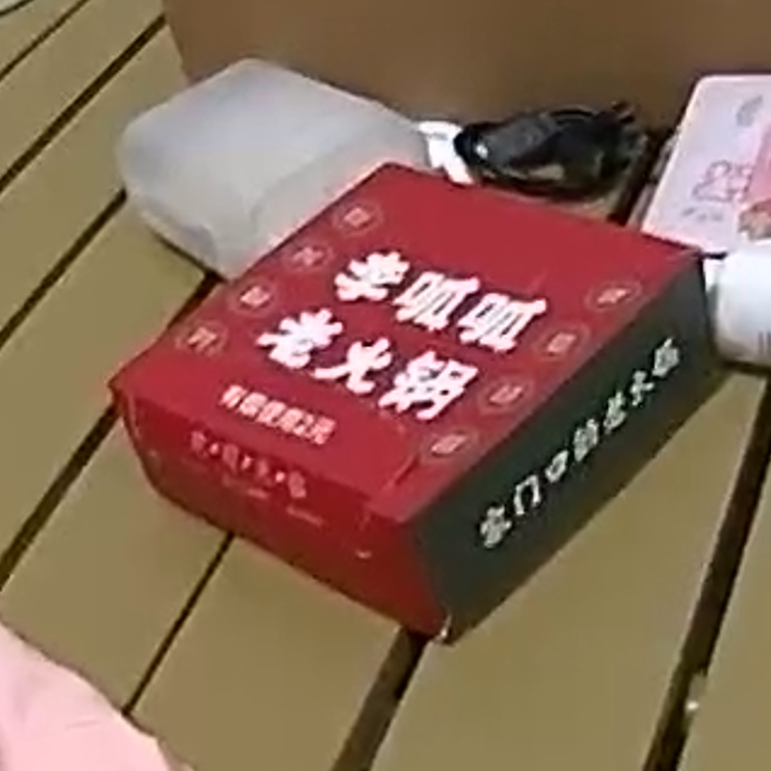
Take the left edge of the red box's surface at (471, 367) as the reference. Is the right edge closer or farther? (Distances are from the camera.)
closer
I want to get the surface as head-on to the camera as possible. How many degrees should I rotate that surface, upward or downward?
turn it 53 deg down
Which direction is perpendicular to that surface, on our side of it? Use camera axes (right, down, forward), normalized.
(-0.25, -0.77, -0.59)
